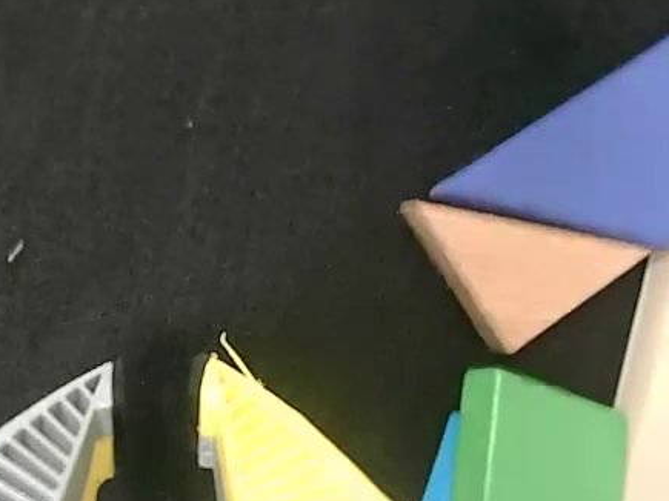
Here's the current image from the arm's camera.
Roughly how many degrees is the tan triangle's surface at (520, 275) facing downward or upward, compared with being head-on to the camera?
1 degree up
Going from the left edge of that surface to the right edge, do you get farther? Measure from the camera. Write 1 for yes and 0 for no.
1
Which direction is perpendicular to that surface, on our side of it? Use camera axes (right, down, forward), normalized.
[0.28, -0.05, -0.96]
